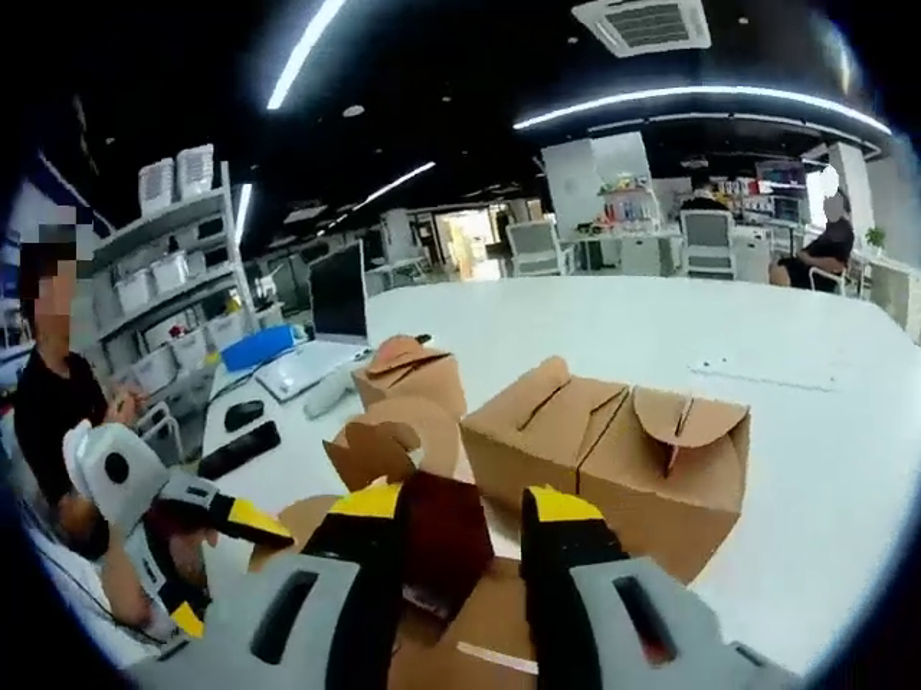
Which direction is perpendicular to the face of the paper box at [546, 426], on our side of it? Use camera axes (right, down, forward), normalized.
(-0.28, -0.89, -0.37)
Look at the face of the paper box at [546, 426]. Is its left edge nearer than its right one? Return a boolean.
False
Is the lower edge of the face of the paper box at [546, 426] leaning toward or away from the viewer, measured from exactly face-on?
Toward.
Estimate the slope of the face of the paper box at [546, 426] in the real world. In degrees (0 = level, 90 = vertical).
4°.
